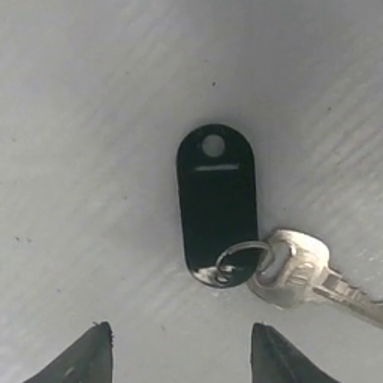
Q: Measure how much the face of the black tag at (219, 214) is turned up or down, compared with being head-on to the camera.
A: Down by 18°.
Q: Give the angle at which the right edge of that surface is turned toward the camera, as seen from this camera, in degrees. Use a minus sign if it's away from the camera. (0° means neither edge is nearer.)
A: 1
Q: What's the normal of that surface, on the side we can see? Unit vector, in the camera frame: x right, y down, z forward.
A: [-0.06, 0.28, -0.96]
